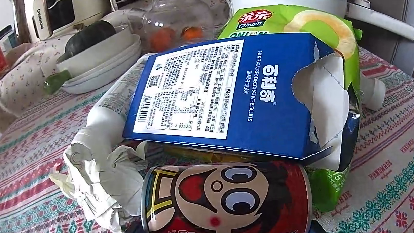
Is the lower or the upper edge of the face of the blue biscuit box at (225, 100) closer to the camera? lower
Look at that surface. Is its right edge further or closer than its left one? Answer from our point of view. closer
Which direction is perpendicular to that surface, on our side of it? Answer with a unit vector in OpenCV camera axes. (-0.51, -0.35, -0.78)
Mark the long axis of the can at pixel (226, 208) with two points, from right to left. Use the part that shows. (311, 205) and (141, 206)
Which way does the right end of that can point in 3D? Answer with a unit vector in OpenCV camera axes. (0.99, -0.02, -0.10)
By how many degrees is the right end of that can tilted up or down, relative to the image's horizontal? 0°
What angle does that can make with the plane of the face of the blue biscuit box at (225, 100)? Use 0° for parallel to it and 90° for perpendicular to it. 25°
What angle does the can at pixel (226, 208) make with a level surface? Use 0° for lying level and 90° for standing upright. 2°
